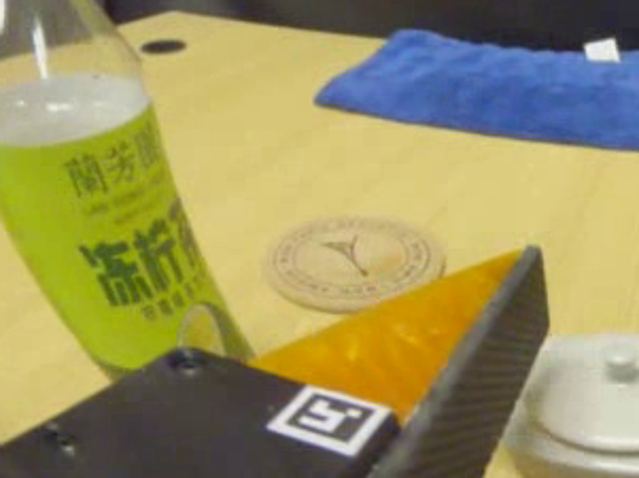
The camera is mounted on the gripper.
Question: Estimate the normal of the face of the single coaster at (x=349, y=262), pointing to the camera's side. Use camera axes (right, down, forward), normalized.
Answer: [-0.18, -0.86, -0.47]

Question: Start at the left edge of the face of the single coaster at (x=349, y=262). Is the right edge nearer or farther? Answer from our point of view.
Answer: nearer

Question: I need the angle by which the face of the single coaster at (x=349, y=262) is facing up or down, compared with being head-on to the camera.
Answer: 59 degrees up

